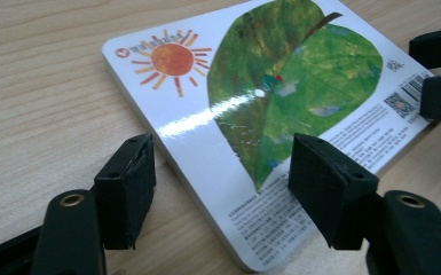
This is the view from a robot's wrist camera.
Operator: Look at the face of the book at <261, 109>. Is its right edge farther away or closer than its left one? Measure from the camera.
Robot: farther away
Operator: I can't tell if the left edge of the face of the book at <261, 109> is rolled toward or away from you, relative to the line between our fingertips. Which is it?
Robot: toward
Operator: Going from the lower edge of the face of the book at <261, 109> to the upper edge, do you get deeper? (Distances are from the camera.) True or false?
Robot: true
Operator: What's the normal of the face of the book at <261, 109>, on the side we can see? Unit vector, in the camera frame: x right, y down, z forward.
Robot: [0.24, -0.46, -0.86]
